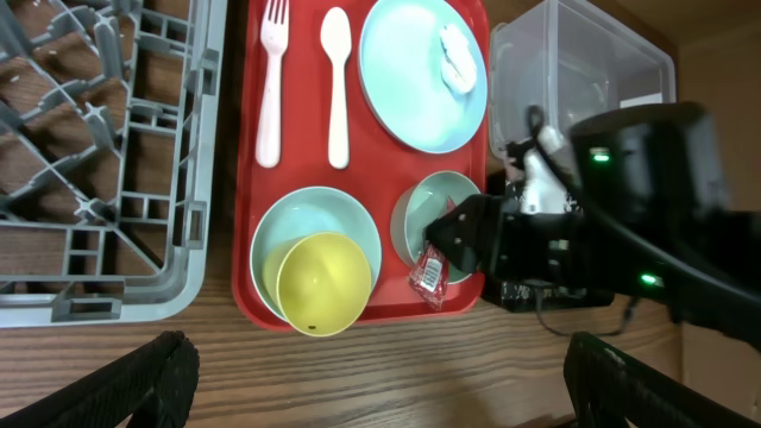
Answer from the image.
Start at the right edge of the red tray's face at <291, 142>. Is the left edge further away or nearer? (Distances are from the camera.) nearer
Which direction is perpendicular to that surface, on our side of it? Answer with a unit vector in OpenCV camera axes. x=0.54, y=-0.04, z=-0.84
